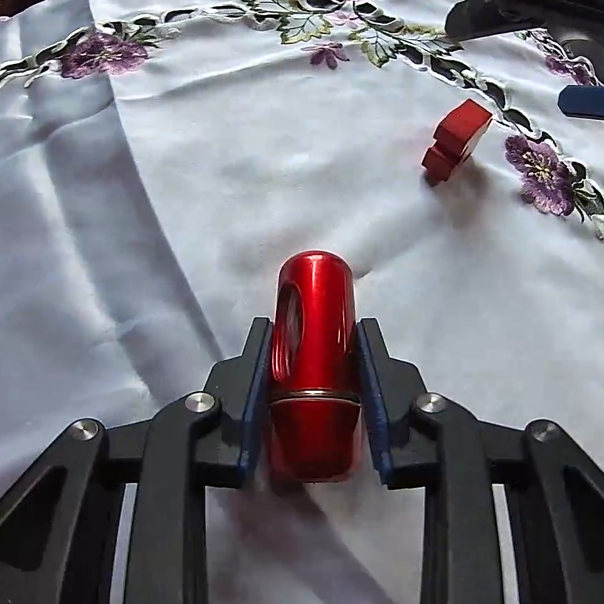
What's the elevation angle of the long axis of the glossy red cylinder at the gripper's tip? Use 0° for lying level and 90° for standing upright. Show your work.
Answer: Ends: lower [320, 481]; upper [310, 251]
Axis, upper to lower (right, down, forward): x=0.02, y=0.87, z=-0.50
Up: x=0.11, y=-0.37, z=-0.92
Result: 8°
